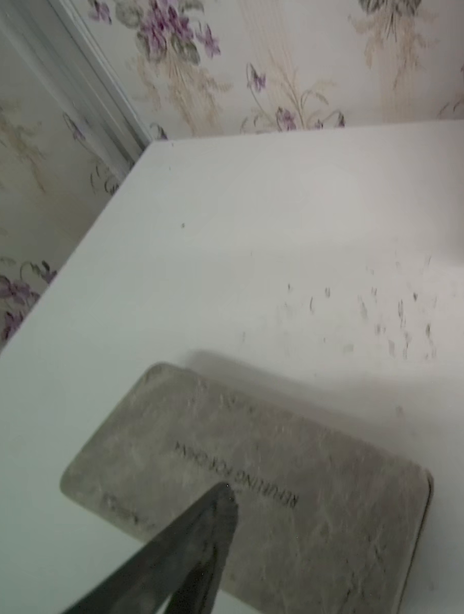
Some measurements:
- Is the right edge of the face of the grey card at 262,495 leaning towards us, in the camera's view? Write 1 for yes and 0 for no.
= 1
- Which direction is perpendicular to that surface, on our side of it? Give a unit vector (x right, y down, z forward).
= [-0.41, -0.61, -0.68]
